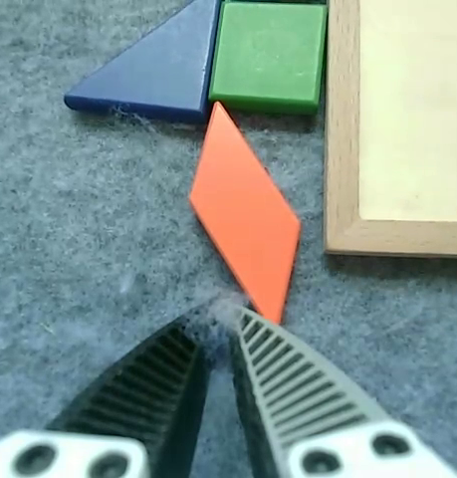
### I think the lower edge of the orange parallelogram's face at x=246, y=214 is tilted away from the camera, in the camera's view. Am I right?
no

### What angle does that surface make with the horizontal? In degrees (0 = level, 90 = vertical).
3 deg

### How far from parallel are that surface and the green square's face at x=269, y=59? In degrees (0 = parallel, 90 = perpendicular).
1 deg

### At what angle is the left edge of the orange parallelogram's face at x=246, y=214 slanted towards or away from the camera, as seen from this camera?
1 deg away

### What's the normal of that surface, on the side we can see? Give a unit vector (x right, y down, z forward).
[-0.06, -0.16, -0.98]

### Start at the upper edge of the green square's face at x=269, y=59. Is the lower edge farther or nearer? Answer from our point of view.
nearer

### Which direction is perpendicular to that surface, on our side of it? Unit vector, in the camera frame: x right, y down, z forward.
[-0.08, -0.17, -0.98]

